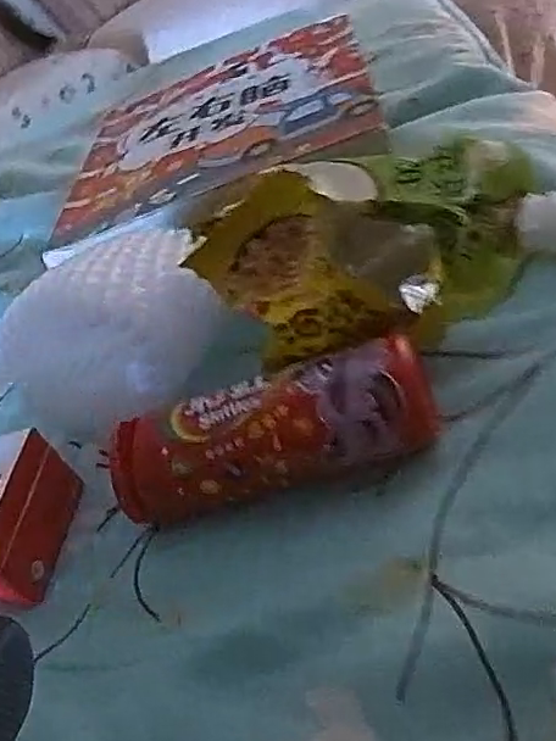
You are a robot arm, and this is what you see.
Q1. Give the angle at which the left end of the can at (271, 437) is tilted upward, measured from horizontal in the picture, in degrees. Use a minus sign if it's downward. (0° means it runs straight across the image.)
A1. -18

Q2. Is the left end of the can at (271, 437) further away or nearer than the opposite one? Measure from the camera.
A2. further away

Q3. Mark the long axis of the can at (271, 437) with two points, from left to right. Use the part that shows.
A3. (113, 488) and (430, 385)

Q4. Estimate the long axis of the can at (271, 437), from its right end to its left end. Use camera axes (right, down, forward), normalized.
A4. [-0.92, 0.32, 0.23]

